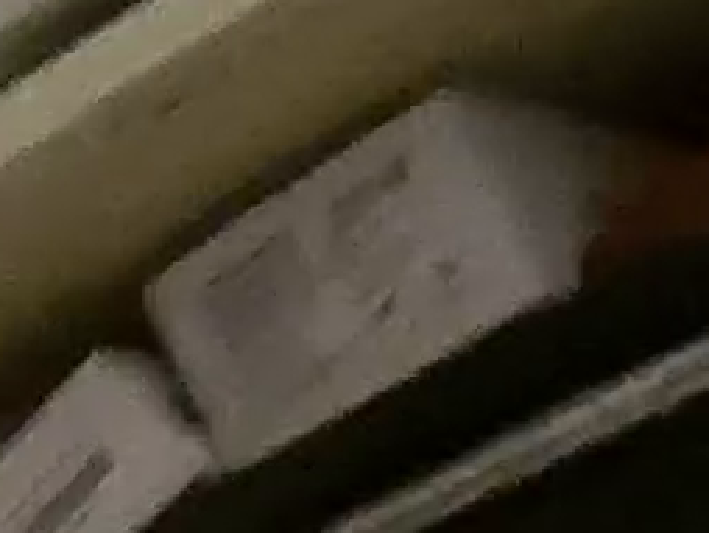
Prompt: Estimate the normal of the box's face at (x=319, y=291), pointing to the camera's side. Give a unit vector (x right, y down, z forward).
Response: [-0.50, -0.08, -0.86]

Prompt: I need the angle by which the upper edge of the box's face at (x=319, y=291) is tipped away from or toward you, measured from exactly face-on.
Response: away by 5°

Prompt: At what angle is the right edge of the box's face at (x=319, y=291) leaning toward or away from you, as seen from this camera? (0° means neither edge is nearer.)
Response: toward by 31°

